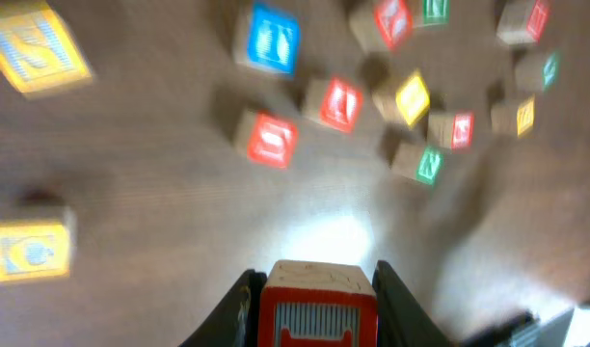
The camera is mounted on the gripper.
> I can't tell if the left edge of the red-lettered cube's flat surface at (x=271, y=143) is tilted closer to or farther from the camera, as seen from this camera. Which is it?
closer
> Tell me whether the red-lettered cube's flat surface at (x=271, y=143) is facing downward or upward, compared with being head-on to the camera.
down
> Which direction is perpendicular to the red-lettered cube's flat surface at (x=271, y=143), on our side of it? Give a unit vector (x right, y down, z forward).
[0.44, 0.28, -0.85]
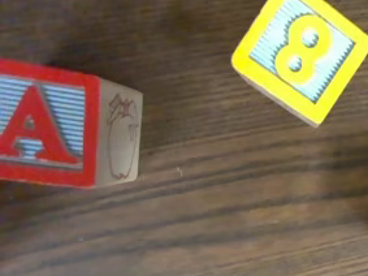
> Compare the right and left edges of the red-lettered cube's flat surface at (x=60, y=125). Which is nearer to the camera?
right
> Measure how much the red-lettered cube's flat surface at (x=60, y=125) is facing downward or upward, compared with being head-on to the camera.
1° up
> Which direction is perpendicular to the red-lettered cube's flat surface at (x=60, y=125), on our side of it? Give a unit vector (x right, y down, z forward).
[-0.25, -0.02, -0.97]
